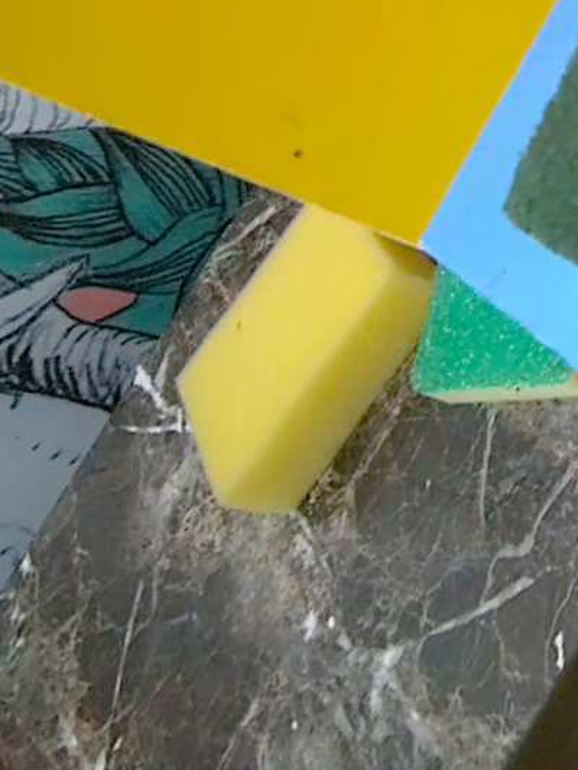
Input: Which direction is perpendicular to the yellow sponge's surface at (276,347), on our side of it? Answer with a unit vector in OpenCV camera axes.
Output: x=-0.79, y=-0.24, z=-0.56
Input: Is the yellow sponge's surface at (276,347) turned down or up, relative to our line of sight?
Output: Up.
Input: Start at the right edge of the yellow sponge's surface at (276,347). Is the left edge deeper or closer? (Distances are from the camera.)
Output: Deeper.
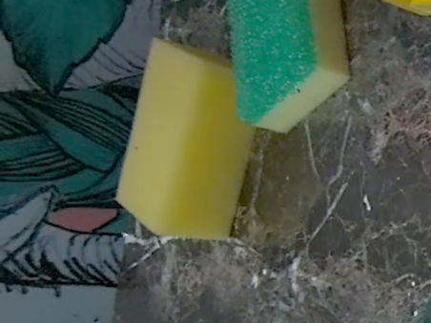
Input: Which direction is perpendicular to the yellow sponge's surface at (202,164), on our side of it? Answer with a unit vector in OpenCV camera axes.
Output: x=0.26, y=0.22, z=-0.94
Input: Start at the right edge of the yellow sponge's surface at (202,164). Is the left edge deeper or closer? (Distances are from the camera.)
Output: Closer.
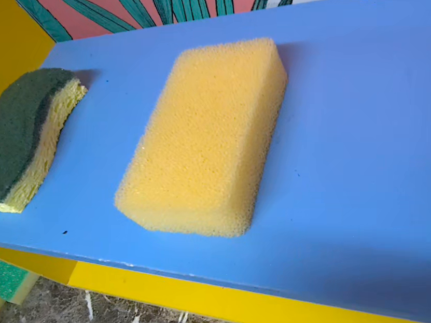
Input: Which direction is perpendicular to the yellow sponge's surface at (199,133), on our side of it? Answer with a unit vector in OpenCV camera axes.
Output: x=-0.45, y=-0.56, z=-0.69
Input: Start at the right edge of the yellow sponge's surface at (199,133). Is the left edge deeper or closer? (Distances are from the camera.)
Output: Deeper.
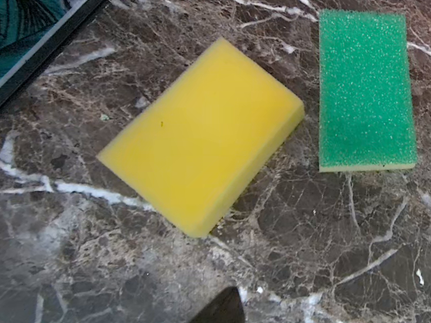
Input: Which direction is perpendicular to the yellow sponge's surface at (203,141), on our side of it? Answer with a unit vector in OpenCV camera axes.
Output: x=-0.25, y=-0.20, z=-0.95
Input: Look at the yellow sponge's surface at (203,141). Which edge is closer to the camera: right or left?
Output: Right.
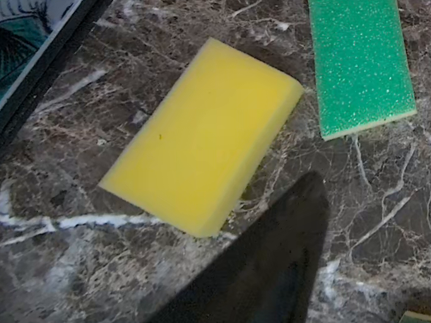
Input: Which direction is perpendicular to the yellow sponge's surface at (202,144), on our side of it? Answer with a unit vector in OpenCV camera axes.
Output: x=-0.34, y=-0.11, z=-0.93
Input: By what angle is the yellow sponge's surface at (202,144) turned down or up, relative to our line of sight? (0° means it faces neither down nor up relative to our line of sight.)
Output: Up by 9 deg.
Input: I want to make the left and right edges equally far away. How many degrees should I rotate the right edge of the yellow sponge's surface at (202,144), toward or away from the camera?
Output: Turn it away from the camera by 21 deg.
